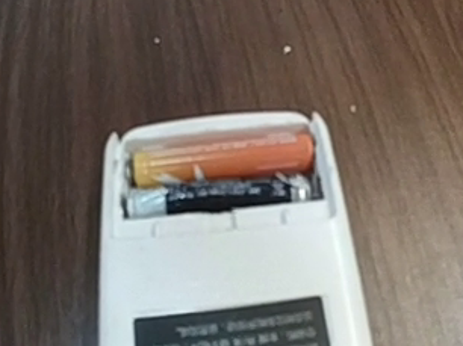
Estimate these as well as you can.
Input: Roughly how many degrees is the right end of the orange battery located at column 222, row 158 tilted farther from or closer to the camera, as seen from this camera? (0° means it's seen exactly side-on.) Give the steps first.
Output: Ends: right column 314, row 149; left column 131, row 168
Axis, left to right (right, down, forward): x=1.00, y=-0.10, z=-0.01
Result: closer by 2°
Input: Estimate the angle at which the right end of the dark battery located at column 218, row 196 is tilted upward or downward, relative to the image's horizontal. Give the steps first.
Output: Ends: right column 310, row 188; left column 125, row 205
Result: up by 5°
